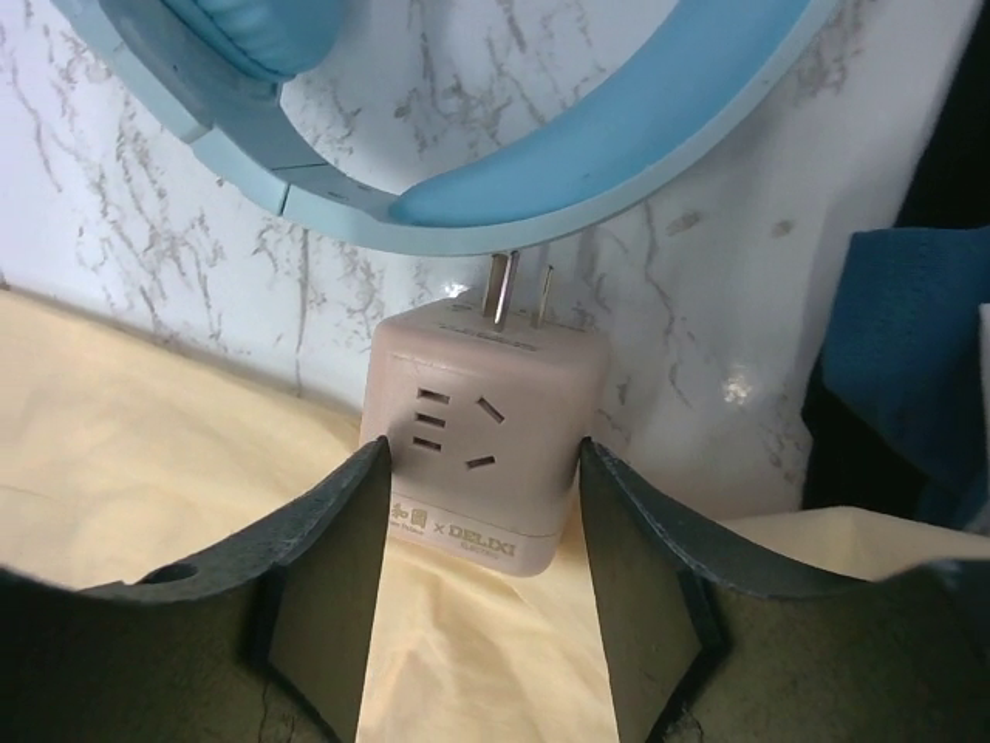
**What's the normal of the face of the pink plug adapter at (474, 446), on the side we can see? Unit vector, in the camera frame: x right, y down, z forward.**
(-0.26, 0.21, -0.94)

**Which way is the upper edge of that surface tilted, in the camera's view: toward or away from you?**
Toward.

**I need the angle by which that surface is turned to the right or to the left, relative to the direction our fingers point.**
Left by 19 deg.

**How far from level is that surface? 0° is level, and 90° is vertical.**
2 deg.

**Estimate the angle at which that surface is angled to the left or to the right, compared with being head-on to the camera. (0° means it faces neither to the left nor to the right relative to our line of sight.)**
Left by 18 deg.

